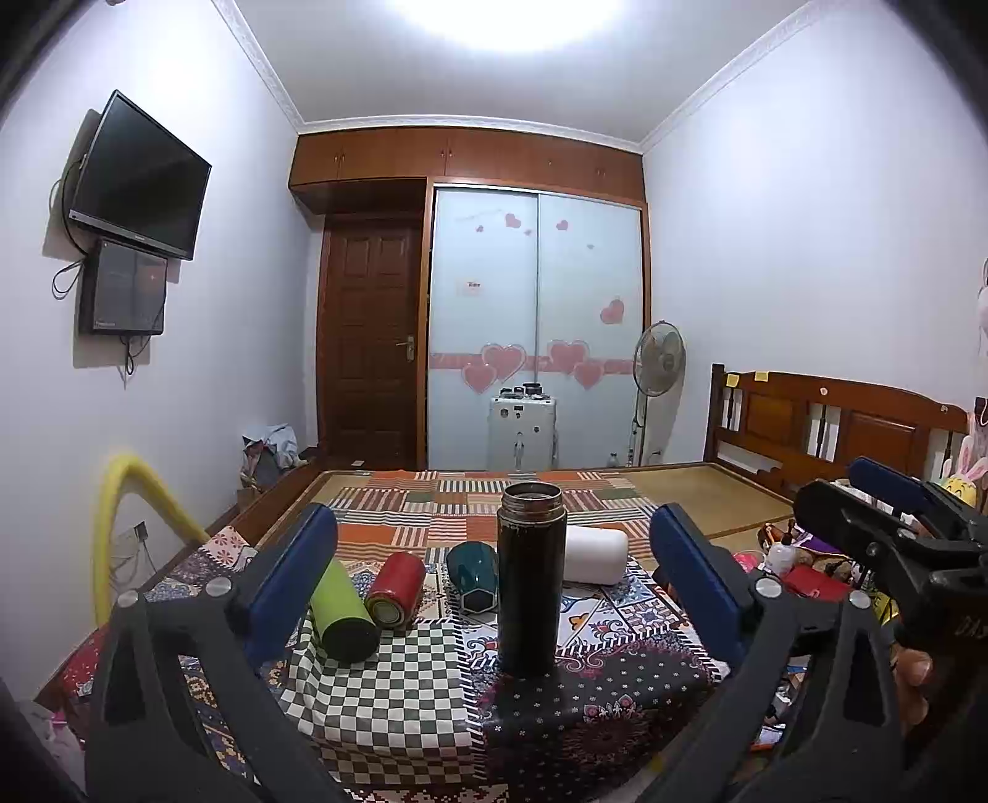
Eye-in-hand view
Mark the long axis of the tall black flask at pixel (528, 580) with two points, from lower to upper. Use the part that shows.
(524, 677) and (531, 482)

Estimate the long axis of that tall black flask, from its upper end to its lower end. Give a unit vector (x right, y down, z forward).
(0.01, 1.00, 0.07)

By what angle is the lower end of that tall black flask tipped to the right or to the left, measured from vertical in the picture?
2° to the left

